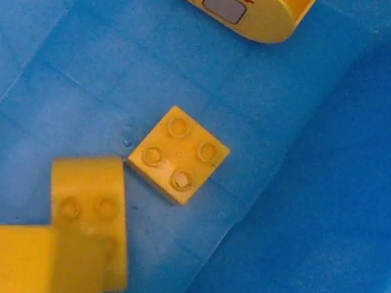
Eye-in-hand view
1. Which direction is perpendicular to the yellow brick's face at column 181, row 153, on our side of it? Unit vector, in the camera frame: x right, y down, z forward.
x=0.23, y=-0.10, z=-0.97
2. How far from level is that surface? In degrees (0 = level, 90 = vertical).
2 degrees.
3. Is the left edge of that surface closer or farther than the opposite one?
Closer.
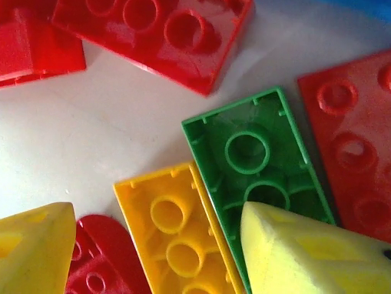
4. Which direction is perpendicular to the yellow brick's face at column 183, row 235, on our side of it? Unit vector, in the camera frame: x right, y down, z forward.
x=-0.20, y=0.24, z=-0.95
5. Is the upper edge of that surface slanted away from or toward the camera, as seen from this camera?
Toward.
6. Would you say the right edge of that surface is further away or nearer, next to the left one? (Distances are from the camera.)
Nearer.
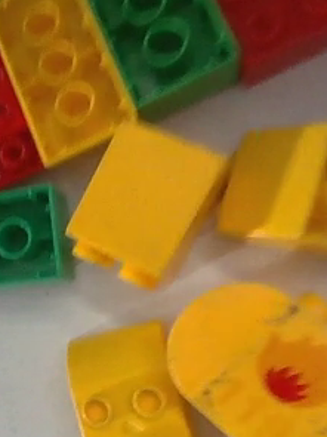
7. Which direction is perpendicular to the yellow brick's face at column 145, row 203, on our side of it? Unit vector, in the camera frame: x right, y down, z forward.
x=-0.09, y=-0.15, z=-0.98
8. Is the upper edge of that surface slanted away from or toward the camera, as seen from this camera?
Away.
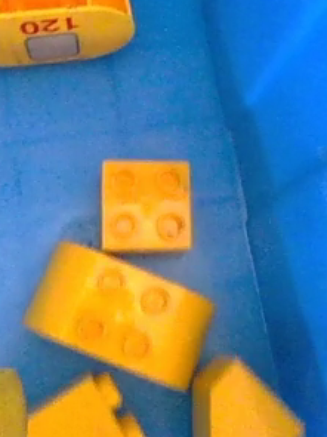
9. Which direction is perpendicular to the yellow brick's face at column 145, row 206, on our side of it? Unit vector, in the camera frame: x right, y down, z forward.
x=0.13, y=-0.15, z=-0.98
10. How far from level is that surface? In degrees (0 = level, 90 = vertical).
1 degree.
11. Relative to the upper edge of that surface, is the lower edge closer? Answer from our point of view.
Yes.
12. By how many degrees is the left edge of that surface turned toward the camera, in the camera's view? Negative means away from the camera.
6
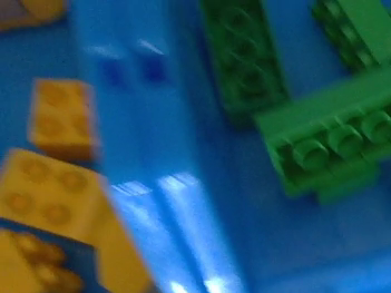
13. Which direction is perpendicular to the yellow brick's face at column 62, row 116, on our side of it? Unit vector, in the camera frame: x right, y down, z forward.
x=-0.26, y=-0.40, z=-0.88
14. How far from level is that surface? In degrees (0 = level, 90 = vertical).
2 degrees.
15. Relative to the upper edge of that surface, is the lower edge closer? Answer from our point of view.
Yes.
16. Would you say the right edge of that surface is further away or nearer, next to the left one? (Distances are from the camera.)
Nearer.
